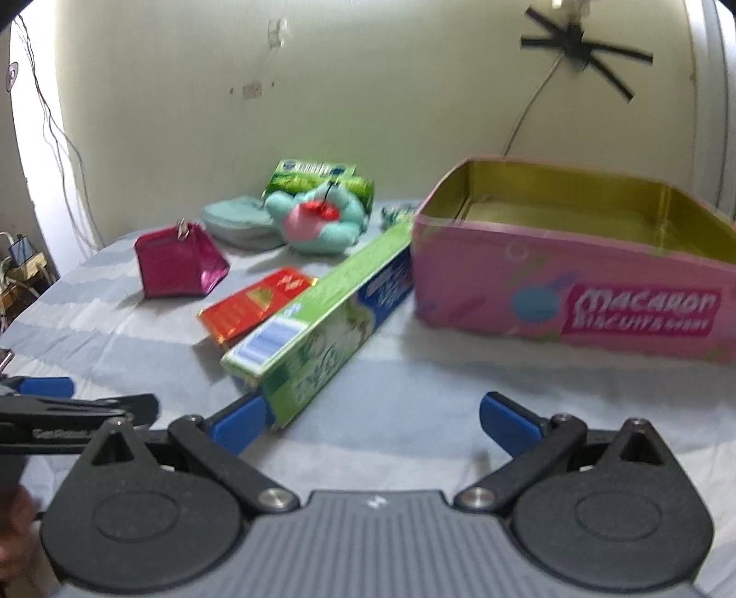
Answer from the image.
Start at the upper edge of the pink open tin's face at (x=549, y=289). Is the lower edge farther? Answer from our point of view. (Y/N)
Y
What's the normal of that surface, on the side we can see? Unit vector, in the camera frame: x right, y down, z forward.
(-0.38, 0.52, -0.76)
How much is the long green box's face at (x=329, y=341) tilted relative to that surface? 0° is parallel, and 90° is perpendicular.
80°.
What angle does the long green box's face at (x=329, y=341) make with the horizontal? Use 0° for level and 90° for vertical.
87°.
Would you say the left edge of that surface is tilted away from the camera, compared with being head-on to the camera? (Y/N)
N
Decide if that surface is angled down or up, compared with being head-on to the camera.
Down.
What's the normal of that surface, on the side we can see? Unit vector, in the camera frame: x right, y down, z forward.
(0.83, 0.17, -0.54)
